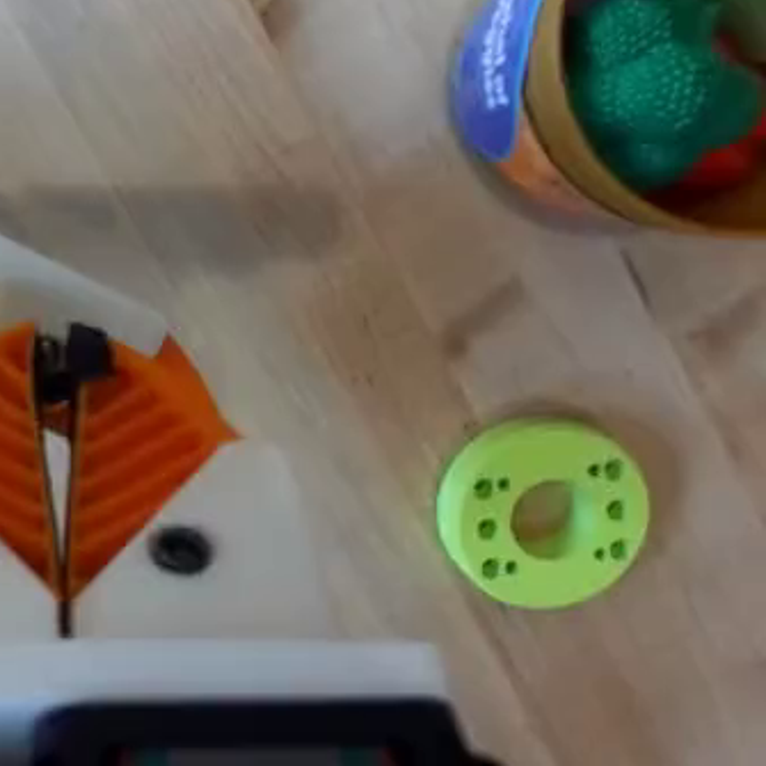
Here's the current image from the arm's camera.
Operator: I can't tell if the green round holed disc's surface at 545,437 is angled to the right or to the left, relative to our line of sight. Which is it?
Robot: Right
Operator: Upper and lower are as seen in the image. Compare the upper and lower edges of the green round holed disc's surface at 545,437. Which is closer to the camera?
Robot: Upper
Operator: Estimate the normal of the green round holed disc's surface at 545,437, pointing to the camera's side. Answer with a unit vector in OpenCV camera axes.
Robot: x=0.36, y=0.18, z=-0.92
